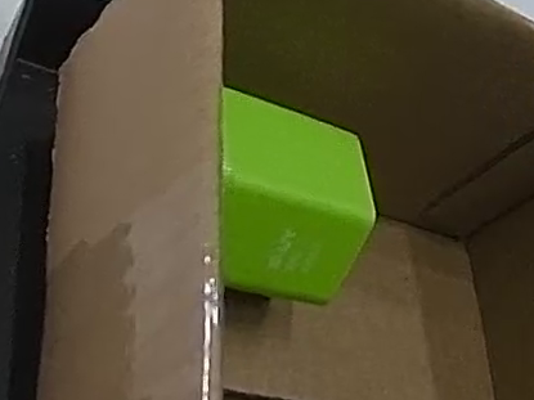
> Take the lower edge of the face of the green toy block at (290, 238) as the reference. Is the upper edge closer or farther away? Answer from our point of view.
closer
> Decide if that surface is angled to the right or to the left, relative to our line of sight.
to the right
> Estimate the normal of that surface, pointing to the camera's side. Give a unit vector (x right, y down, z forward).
[0.15, 0.69, -0.71]
